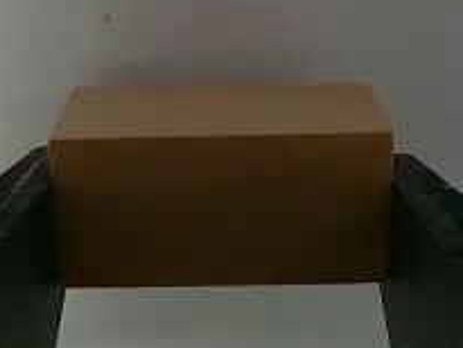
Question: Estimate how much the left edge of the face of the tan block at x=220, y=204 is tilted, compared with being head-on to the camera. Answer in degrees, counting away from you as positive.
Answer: -3

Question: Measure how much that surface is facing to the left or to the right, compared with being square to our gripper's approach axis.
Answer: Right by 4 deg.

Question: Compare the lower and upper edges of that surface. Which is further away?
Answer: Lower.

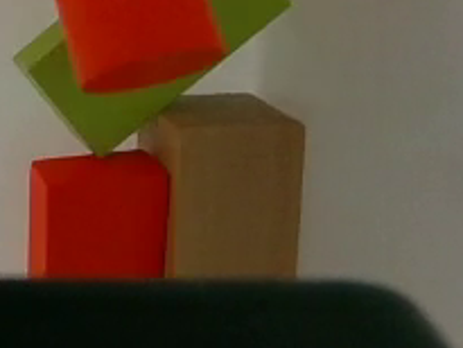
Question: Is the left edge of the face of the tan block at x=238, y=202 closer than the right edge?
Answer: Yes.

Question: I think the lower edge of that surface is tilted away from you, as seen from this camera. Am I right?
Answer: Yes.

